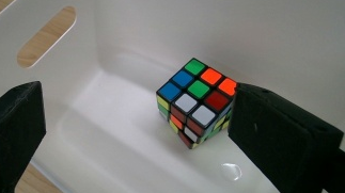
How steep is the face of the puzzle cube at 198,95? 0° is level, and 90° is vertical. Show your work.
Normal (right, down, forward): (0.01, -0.46, -0.89)
Up: (-0.01, -0.50, -0.87)
Result: 3°.

